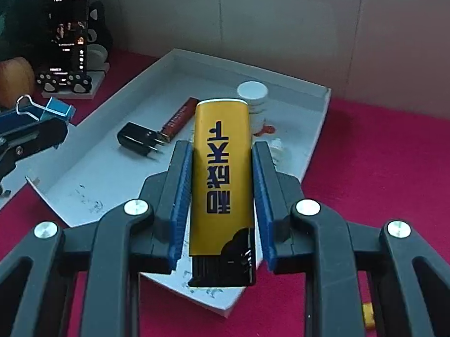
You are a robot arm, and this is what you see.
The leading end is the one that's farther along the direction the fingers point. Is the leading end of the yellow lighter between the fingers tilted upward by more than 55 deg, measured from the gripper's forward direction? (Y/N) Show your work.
Ends: upper [222, 99]; lower [222, 287]
Axis, lower to upper (right, down, forward): [0.00, -0.95, 0.31]
Fingers: [-0.01, -0.55, 0.84]
Result: N
